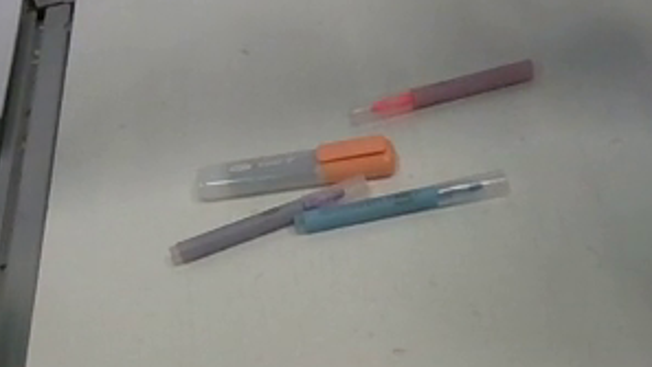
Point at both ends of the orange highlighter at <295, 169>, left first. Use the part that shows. <196, 187> and <395, 151>
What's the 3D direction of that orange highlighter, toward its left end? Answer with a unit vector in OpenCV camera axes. x=-0.98, y=0.16, z=0.11
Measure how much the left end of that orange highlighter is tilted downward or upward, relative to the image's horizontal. 10° down
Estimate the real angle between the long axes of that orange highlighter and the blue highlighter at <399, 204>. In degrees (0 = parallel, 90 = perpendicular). 8°
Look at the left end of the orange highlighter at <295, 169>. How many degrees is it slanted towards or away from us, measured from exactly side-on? 8° away
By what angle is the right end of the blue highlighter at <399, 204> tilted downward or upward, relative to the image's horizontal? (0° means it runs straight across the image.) 11° up
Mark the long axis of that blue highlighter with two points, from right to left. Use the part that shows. <508, 182> and <294, 224>
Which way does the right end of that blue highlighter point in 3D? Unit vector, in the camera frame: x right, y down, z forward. x=0.98, y=-0.18, z=0.03
